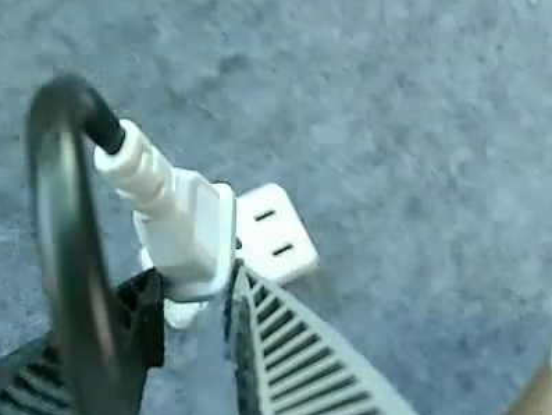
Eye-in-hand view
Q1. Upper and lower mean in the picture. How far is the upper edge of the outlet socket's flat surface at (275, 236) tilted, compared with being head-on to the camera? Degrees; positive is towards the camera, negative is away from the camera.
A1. -6

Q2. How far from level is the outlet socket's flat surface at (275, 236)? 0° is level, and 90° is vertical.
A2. 2 degrees.

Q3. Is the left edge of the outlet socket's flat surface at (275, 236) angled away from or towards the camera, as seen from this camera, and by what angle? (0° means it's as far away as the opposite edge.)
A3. 7 degrees towards.

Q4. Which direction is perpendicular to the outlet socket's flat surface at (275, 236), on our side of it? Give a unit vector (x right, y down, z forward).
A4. [0.13, -0.14, -0.98]

